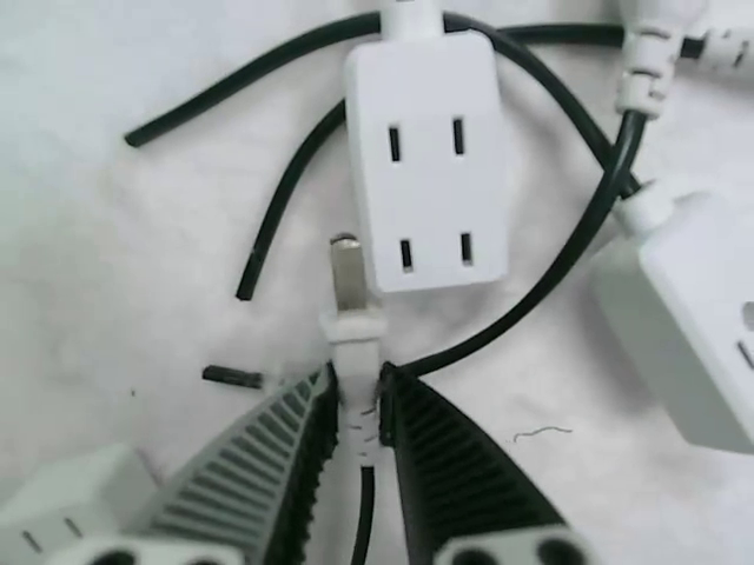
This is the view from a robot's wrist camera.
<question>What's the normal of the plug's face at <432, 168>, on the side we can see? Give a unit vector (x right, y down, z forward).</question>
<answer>[0.03, 0.24, -0.97]</answer>
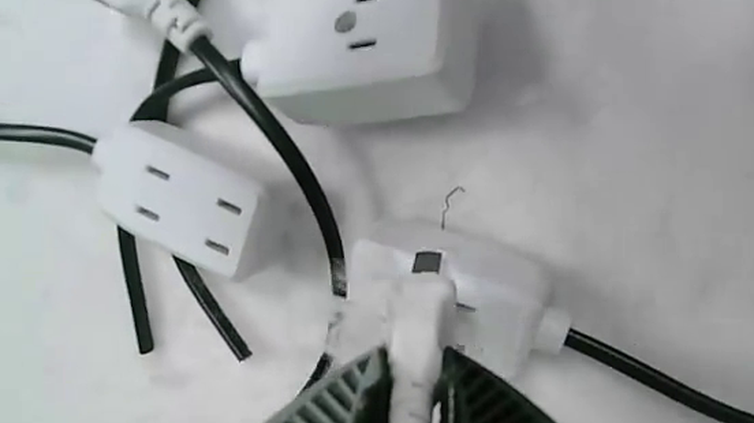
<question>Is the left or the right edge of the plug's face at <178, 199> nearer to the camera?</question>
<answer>the right edge</answer>
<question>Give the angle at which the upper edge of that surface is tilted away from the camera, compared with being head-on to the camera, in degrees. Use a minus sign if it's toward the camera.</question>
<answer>-6</answer>
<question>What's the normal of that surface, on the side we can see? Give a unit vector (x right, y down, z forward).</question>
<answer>[-0.32, 0.09, -0.94]</answer>
